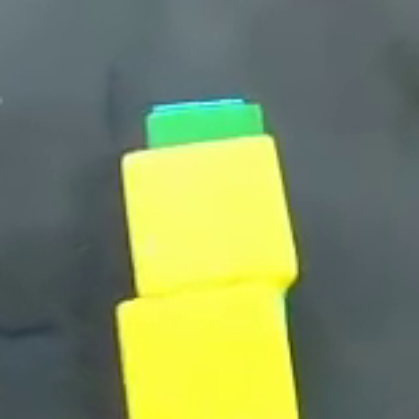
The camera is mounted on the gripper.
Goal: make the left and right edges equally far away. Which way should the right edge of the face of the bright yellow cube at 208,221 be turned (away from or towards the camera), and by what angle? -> turn it away from the camera by 2 degrees
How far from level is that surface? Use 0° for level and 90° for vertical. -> 2 degrees
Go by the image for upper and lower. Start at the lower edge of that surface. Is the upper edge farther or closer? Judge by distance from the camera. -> farther
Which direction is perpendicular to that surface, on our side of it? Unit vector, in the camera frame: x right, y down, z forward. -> (-0.04, -0.29, -0.96)
